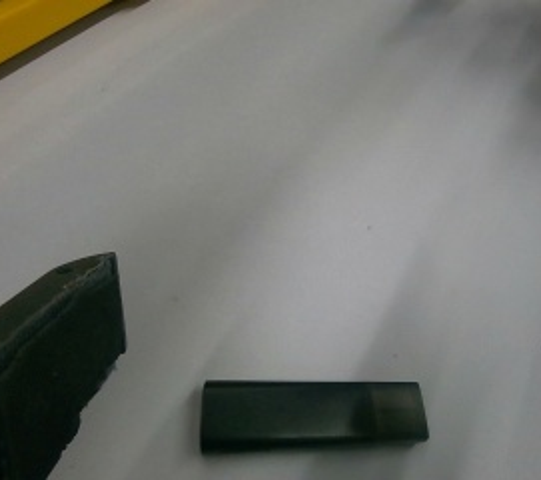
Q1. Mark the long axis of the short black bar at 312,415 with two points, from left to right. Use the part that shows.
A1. 201,418 and 425,411

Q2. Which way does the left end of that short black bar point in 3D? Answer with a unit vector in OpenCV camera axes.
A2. (-0.99, -0.03, -0.09)

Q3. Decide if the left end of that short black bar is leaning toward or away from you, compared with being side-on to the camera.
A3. Toward

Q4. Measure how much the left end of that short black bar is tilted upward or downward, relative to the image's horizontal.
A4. 2° down

